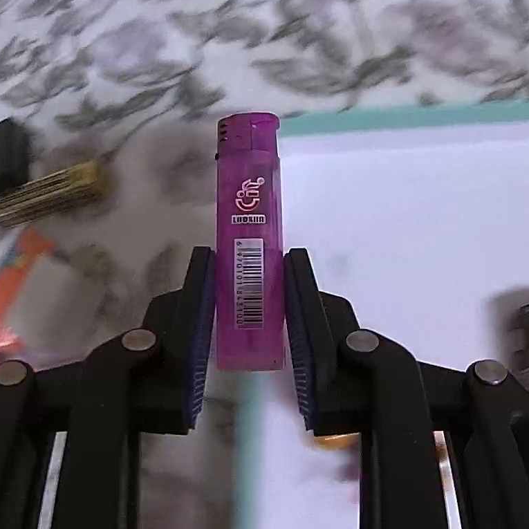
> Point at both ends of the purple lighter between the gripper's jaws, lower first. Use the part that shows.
(247, 370) and (248, 113)
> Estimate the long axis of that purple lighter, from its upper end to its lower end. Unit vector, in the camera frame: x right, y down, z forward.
x=0.01, y=0.99, z=-0.13
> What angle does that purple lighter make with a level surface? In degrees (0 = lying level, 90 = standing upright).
8 degrees
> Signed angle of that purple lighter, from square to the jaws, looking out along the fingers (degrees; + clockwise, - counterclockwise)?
0
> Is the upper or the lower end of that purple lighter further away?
upper
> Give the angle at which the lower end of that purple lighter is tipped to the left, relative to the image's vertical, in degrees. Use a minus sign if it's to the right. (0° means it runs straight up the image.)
0
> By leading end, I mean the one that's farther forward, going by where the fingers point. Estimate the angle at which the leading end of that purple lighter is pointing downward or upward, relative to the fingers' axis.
52 degrees up
